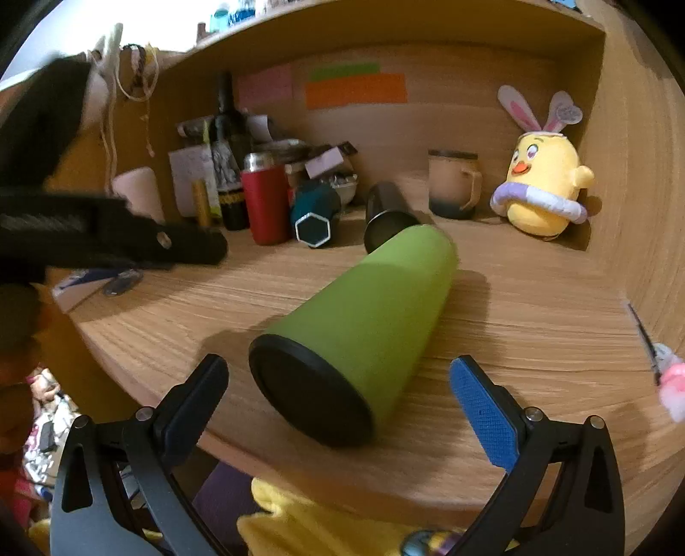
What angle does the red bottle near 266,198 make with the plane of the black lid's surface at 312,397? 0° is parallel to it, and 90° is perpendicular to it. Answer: 2°
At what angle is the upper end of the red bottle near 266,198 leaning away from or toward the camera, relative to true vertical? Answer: away by 1°
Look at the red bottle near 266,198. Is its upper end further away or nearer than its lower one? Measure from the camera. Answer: nearer
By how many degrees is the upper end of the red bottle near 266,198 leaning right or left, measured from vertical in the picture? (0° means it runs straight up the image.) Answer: left by 7°
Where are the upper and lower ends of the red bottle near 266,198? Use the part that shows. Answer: 261,151 and 272,244
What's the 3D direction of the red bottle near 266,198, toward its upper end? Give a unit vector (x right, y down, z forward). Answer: x=-0.04, y=-0.89, z=-0.46
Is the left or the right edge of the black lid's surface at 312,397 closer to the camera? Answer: right
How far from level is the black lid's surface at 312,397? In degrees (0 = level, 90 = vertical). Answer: 86°
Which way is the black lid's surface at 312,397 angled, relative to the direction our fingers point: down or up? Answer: down
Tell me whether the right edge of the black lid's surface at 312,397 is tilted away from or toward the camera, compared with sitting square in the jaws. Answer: toward
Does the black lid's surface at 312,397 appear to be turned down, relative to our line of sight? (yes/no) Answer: yes
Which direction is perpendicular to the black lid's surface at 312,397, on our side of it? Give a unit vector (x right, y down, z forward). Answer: x=-0.45, y=0.40, z=-0.80
